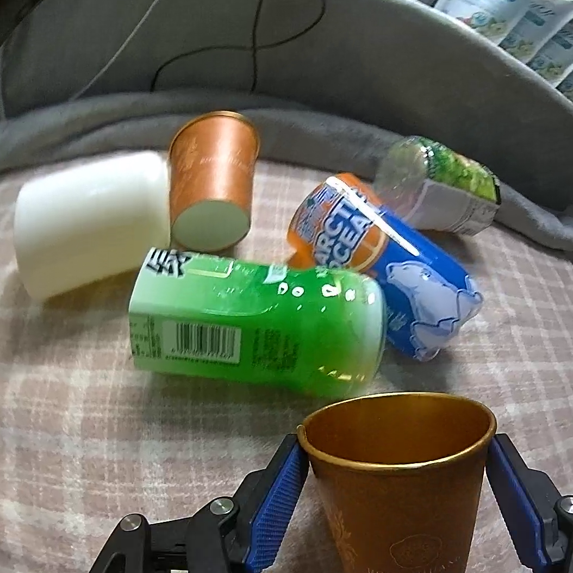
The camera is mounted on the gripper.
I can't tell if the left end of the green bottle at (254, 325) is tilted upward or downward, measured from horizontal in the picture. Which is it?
Upward
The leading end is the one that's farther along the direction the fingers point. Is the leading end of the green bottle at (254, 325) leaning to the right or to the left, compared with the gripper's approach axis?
To the right
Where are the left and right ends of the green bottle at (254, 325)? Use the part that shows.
(129, 305) and (383, 346)
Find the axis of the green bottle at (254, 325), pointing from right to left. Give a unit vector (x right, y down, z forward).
[-0.98, -0.19, -0.01]
